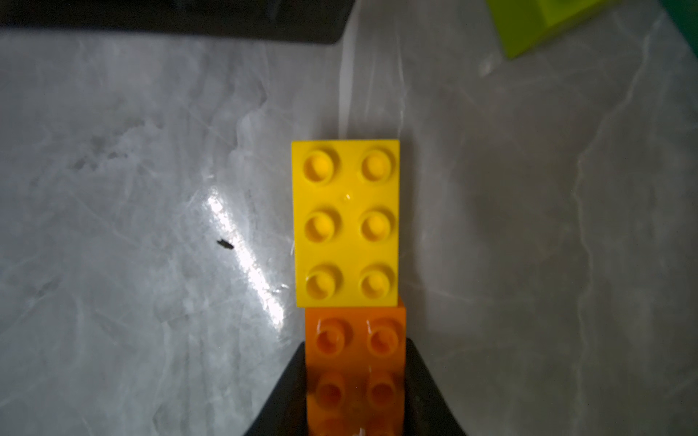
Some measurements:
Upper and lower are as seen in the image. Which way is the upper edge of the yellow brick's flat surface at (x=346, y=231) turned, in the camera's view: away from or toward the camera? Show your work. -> Normal (right, down, forward): [0.02, 0.10, -0.99]
Result: toward
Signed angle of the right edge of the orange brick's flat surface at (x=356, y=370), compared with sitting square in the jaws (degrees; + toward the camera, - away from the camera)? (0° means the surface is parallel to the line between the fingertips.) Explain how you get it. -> Normal (right, down, forward): [0.00, 0.03, -1.00]
Line between the fingertips: [1.00, 0.01, 0.00]
Result: 0
